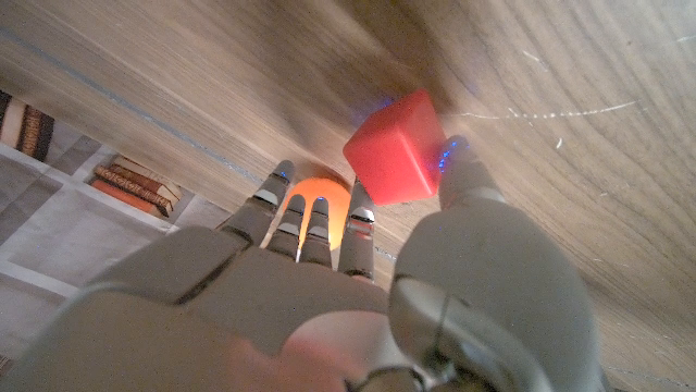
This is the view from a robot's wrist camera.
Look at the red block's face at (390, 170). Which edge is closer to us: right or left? right
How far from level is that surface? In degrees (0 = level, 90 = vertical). 14 degrees
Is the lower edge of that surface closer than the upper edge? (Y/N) N
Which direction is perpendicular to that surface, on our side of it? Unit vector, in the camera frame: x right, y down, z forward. (-0.50, 0.66, -0.56)
